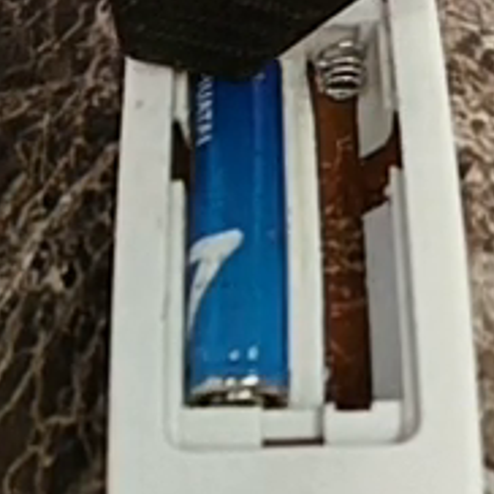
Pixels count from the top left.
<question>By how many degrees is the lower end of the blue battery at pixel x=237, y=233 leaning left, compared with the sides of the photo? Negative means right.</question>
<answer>-1</answer>
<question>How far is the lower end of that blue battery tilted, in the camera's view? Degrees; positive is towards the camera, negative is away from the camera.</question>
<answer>27</answer>
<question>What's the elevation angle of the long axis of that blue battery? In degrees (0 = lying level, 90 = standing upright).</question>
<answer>1 degree.</answer>
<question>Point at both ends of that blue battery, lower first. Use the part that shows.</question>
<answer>x=239, y=403 and x=235, y=63</answer>
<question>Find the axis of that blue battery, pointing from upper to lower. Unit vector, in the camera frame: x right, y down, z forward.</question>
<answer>(0.02, 0.90, -0.43)</answer>
